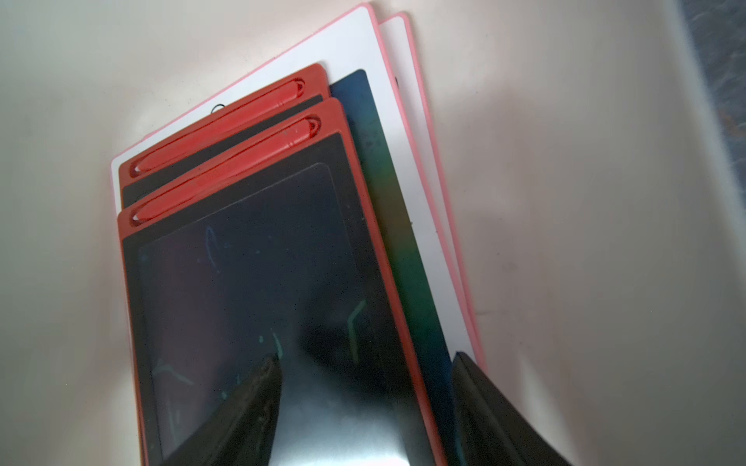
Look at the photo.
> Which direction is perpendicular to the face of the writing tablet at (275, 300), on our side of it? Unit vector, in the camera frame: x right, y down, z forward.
(-0.25, -0.05, -0.97)
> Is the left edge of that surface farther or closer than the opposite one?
farther
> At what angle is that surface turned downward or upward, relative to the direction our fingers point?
upward by 31°
